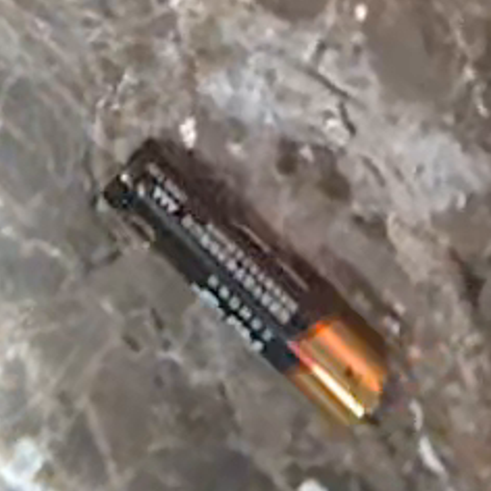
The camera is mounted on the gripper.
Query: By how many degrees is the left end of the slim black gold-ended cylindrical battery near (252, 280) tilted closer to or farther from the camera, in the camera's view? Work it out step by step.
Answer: Ends: left (128, 160); right (381, 403)
Axis, right to left (right, down, forward): (-0.75, -0.66, -0.07)
Result: Closer by 5 degrees
